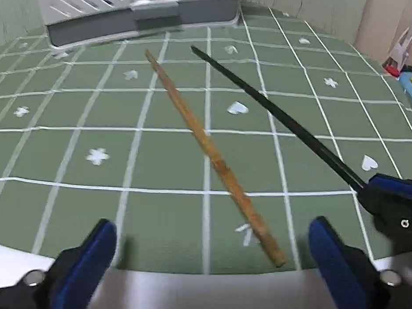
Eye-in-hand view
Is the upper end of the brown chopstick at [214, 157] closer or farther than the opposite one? farther
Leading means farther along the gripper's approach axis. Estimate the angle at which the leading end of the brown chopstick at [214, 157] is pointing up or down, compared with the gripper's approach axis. 34 degrees up
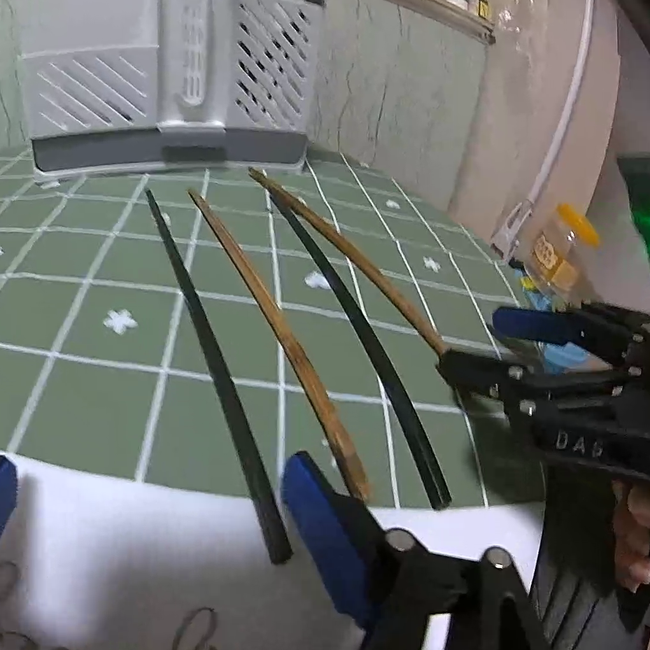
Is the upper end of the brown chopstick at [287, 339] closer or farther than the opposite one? farther
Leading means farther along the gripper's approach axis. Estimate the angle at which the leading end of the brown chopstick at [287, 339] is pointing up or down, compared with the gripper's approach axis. 33 degrees up
